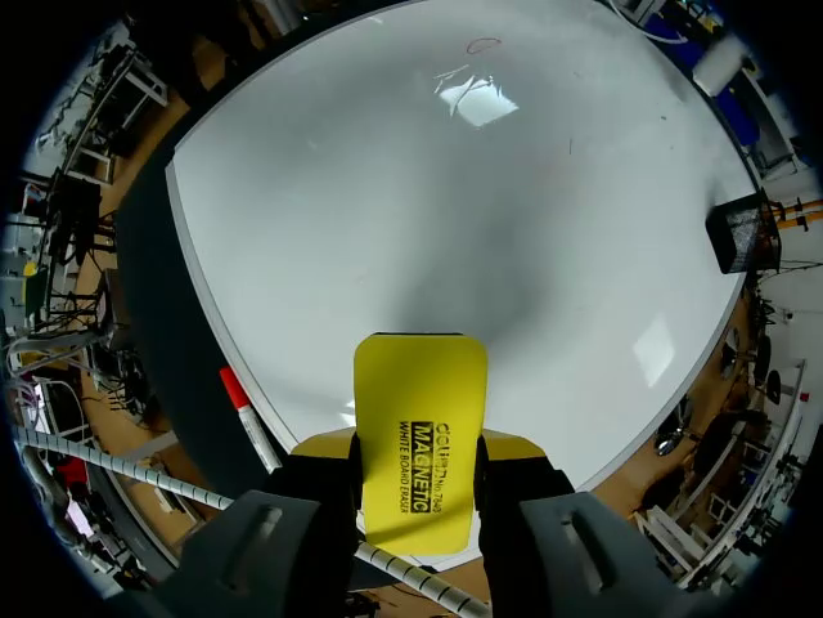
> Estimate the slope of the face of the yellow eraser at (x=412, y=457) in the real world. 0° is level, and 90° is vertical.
5°
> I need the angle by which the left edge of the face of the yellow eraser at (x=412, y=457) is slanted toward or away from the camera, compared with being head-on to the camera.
away by 2°
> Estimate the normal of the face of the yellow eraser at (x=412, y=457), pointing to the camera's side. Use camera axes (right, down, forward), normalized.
(-0.03, -0.08, -1.00)
